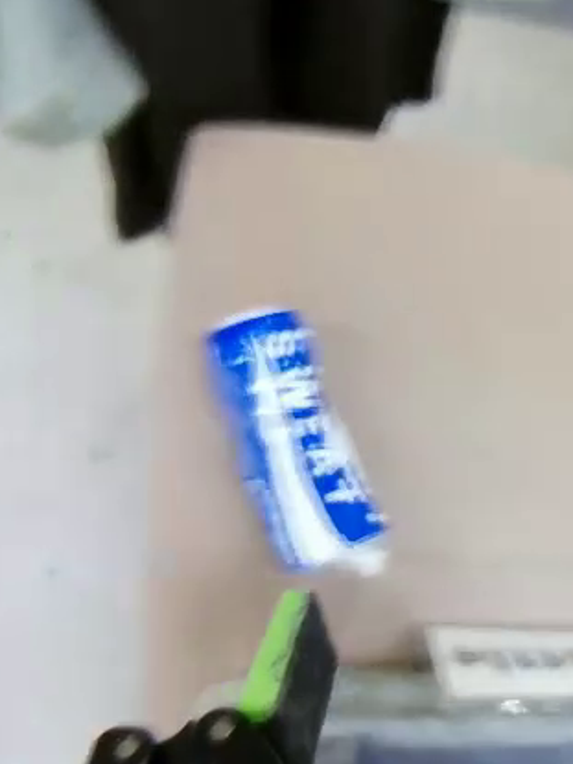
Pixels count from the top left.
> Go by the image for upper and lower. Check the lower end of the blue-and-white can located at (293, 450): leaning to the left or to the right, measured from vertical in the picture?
right
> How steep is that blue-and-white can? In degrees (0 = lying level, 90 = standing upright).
2 degrees
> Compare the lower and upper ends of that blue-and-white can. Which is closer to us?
lower
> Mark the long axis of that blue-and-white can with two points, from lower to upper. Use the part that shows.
(346, 584) and (246, 313)
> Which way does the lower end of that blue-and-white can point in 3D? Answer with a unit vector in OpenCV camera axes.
x=0.33, y=0.90, z=-0.29
